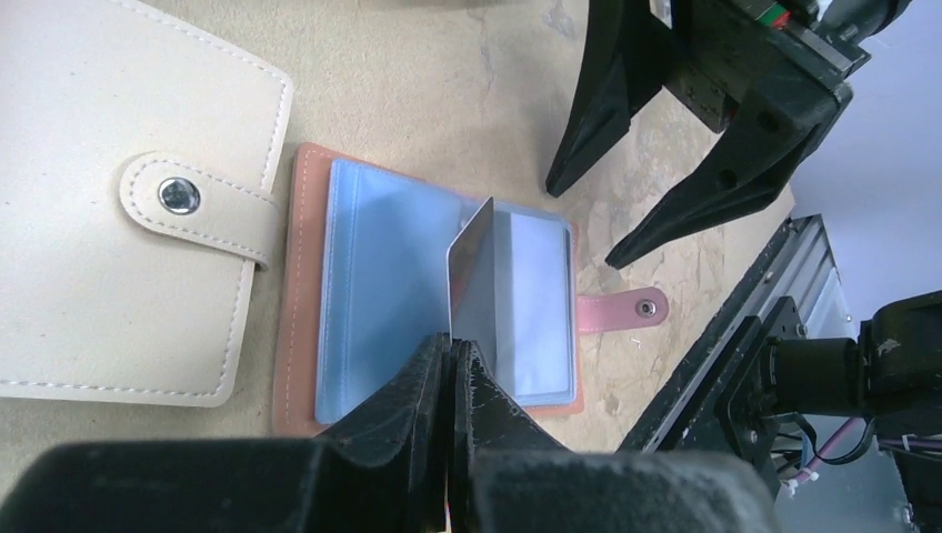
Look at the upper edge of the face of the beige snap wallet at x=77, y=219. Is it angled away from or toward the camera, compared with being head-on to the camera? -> away
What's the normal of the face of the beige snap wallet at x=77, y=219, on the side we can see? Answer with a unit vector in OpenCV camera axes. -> x=0.61, y=-0.17, z=-0.78
